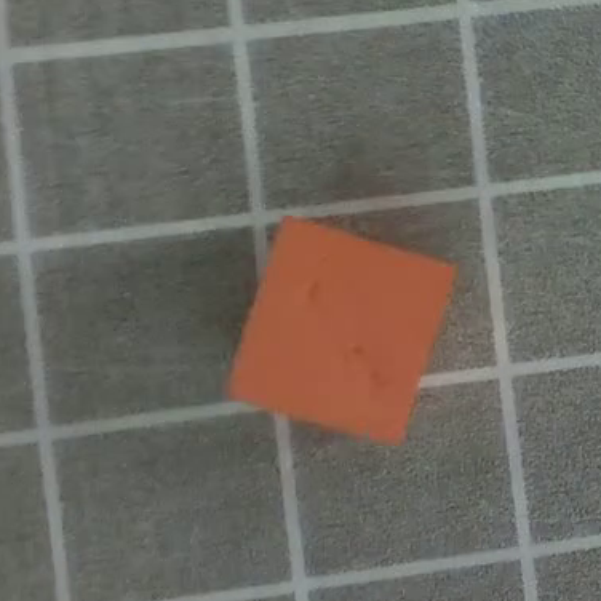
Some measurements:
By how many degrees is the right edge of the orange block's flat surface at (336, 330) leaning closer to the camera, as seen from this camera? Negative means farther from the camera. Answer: 2
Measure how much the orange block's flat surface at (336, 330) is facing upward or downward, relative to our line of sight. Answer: down by 3 deg
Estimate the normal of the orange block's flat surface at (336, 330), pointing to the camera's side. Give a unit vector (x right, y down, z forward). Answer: (-0.05, 0.04, -1.00)
